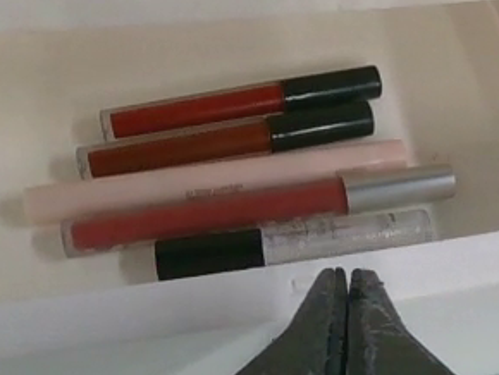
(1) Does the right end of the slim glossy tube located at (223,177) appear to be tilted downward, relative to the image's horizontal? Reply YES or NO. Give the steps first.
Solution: Ends: right (406,150); left (24,208)
Result: NO
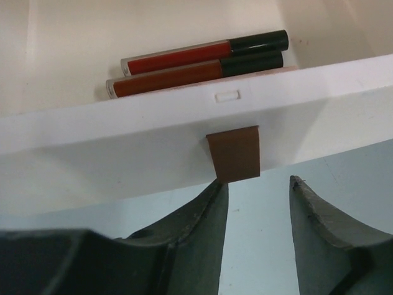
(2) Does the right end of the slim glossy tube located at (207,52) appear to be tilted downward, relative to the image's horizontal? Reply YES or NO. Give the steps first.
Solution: Ends: right (288,38); left (121,68)
Result: NO
